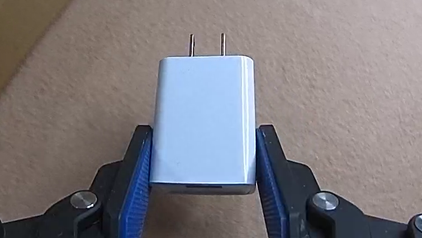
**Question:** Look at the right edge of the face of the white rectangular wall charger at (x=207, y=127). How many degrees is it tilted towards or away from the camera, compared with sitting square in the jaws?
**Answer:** Towards by 6°

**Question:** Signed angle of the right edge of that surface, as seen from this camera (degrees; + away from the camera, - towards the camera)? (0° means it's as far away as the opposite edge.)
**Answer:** -5

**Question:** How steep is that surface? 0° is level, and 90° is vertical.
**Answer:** 8°

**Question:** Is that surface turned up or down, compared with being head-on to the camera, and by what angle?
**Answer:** Up by 13°

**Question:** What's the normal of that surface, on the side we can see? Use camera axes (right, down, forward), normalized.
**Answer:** [-0.08, -0.25, -0.96]

